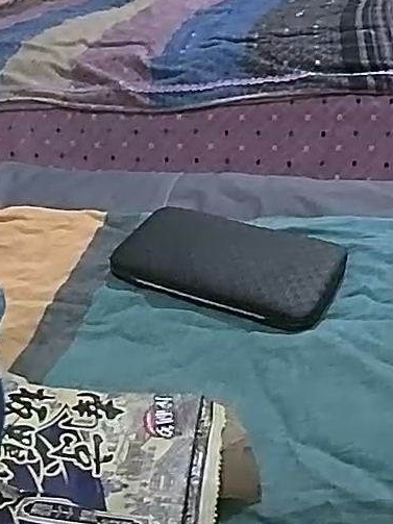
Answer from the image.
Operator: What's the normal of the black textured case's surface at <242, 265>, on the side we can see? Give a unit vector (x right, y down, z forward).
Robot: (-0.11, -0.76, -0.63)
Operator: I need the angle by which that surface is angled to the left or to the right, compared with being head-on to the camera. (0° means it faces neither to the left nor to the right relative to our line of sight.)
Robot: to the left by 6°
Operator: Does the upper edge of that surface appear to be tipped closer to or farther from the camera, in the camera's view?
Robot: farther from the camera
